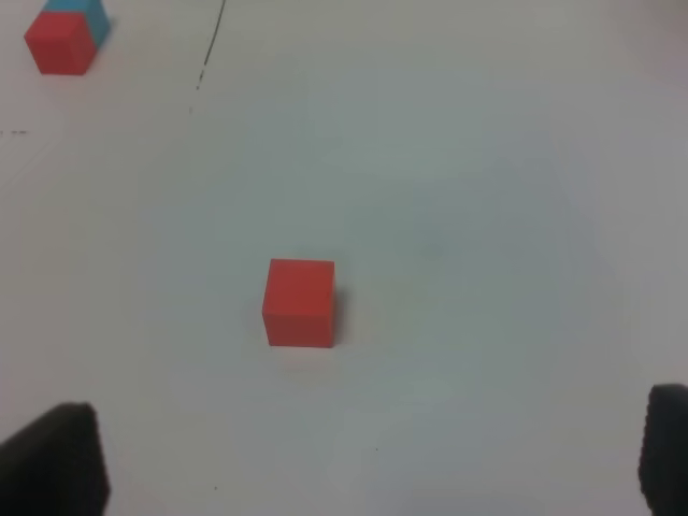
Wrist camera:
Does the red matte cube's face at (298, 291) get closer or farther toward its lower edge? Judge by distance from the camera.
Closer.
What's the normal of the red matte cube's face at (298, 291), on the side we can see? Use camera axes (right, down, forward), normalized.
[-0.02, -0.56, -0.83]
